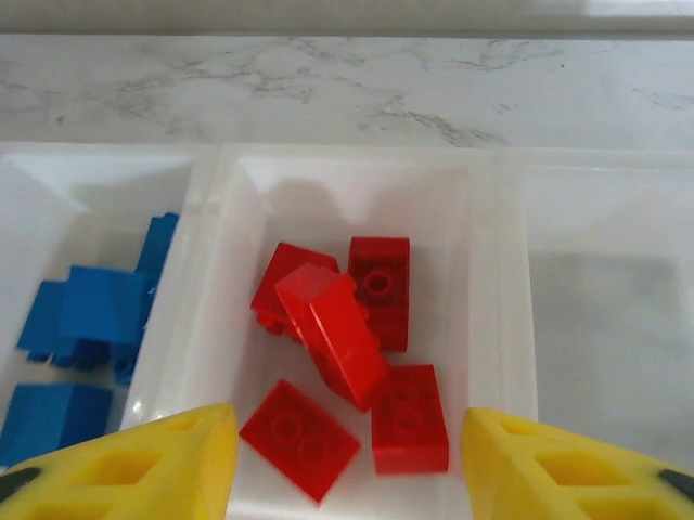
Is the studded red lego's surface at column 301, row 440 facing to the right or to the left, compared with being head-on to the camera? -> Left.
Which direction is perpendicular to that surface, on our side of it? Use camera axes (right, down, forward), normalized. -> [-0.07, -0.43, -0.90]
